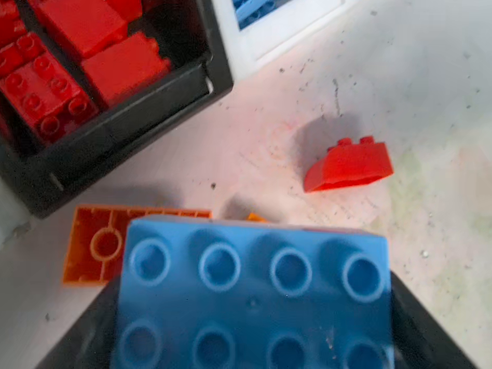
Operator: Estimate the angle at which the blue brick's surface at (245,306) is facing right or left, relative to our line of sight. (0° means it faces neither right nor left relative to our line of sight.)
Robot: Right by 1°
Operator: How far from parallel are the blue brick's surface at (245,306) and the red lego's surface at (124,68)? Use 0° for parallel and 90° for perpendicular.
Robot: 15°
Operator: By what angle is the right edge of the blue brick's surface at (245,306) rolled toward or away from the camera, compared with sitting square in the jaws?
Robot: Away from the camera by 1°
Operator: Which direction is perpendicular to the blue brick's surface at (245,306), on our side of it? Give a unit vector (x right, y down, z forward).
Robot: [0.01, -0.02, -1.00]
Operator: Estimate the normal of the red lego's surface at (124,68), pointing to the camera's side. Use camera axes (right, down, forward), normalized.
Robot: [0.19, -0.20, -0.96]
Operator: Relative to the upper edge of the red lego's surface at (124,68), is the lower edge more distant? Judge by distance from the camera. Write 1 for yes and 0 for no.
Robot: 0
